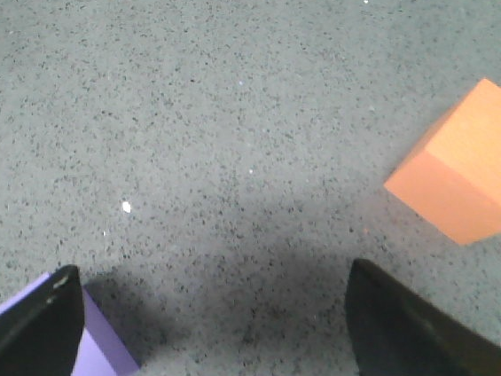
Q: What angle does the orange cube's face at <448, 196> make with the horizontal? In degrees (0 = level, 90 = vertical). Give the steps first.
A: Normal (right, down, forward): x=-0.65, y=0.70, z=-0.28
Up: x=0.09, y=-0.31, z=-0.95
Result: 89 degrees.
